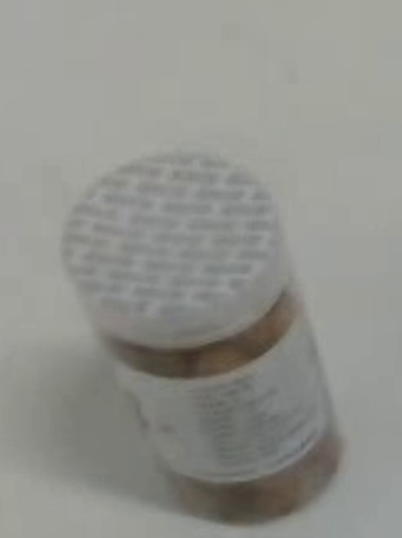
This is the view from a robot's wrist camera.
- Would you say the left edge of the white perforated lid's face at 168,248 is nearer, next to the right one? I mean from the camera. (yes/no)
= No
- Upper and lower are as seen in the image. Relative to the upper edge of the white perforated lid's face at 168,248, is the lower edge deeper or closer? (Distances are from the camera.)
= Closer
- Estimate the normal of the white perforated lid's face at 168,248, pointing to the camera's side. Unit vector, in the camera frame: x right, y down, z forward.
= [-0.20, -0.61, -0.77]
